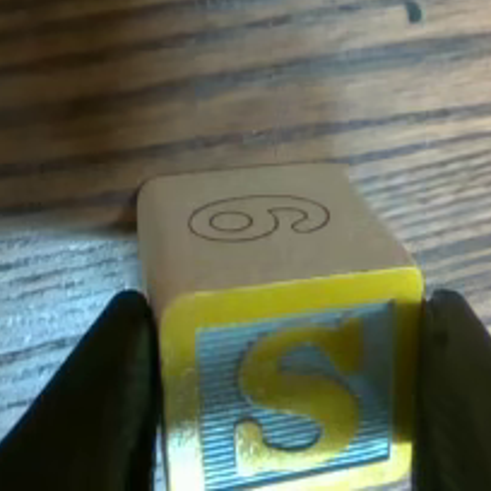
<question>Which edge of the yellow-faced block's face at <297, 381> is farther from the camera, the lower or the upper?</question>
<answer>the lower edge</answer>
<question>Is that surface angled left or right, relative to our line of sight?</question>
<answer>right</answer>
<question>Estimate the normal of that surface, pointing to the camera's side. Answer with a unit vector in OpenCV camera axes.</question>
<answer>x=0.12, y=0.39, z=-0.91</answer>
